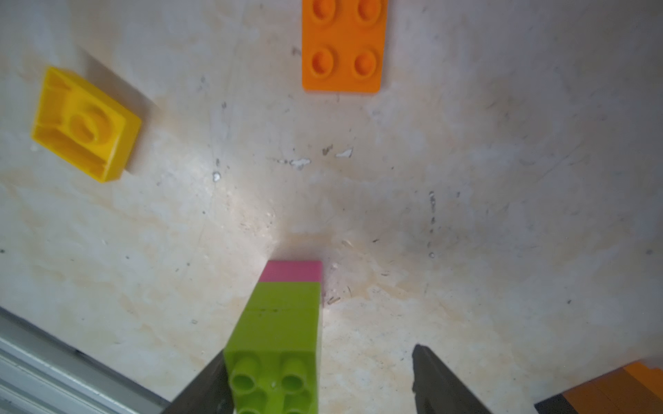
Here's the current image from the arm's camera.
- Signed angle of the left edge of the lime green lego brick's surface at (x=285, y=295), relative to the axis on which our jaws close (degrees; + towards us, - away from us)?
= 2
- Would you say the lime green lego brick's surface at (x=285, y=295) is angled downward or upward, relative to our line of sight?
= up
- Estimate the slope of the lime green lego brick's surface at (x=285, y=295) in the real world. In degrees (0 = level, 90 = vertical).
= 87°
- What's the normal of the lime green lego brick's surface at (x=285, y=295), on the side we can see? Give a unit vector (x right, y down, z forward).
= x=0.04, y=-0.97, z=-0.25
